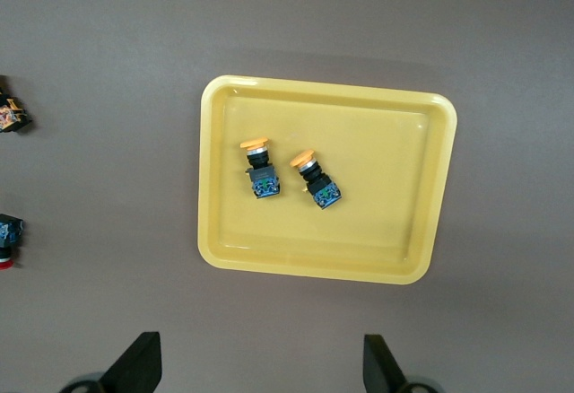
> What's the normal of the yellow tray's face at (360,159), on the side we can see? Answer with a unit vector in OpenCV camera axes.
[-0.04, 0.17, -0.98]
